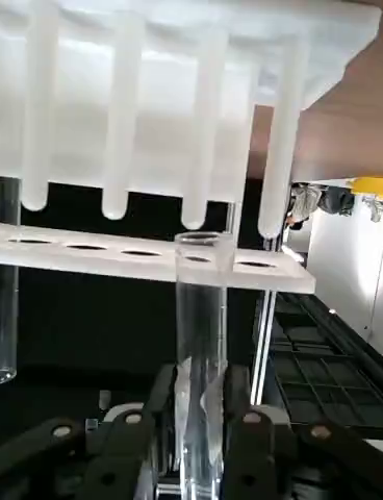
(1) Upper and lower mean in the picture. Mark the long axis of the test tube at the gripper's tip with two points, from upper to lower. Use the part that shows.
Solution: <206, 232> and <197, 499>
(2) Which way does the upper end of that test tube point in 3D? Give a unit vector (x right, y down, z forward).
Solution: (0.03, -1.00, -0.06)
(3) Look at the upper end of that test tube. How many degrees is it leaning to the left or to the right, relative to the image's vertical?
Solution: right by 2 degrees
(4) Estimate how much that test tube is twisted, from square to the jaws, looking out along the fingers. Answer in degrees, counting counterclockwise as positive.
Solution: -2
